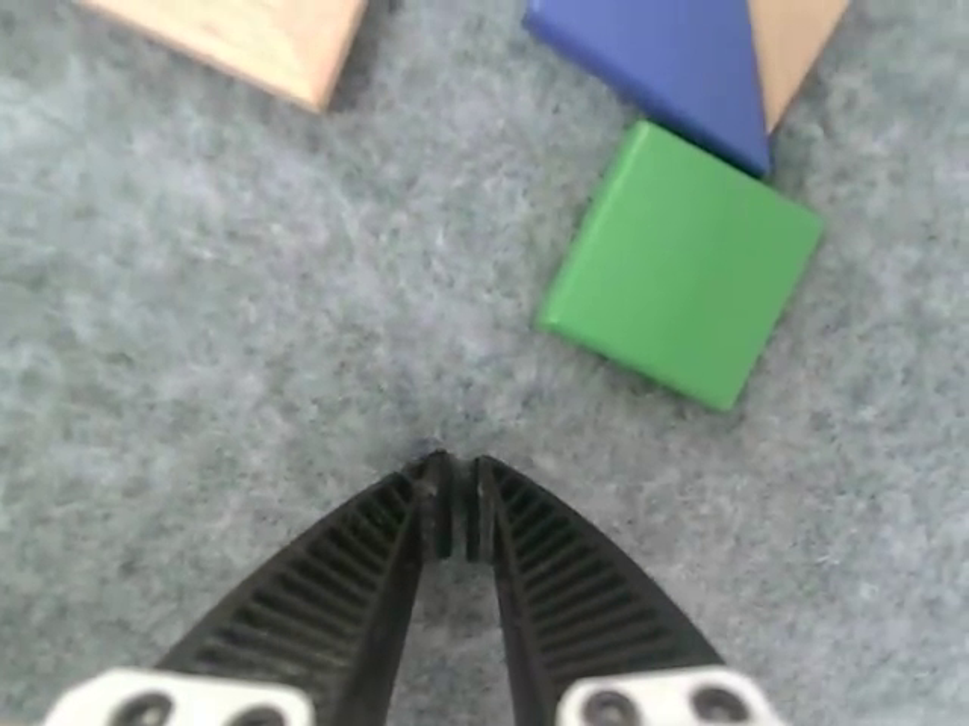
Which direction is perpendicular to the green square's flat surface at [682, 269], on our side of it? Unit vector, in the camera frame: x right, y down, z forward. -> (0.17, 0.19, -0.97)
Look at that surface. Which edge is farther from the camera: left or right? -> right
